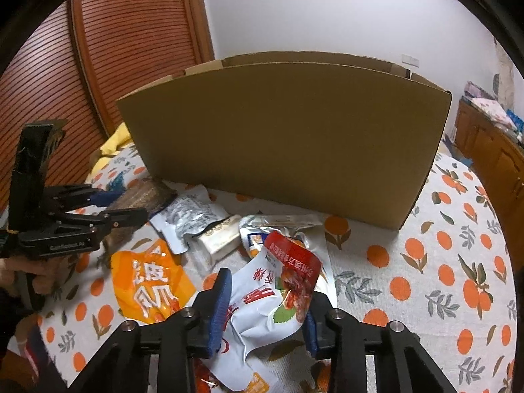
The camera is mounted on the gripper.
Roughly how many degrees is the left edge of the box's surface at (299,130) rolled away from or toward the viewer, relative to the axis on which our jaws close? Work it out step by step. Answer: Normal (right, down, forward): [-0.39, 0.69, -0.61]
Line between the fingertips: [1.00, 0.00, 0.01]
Result: Away from the viewer by 23 degrees.
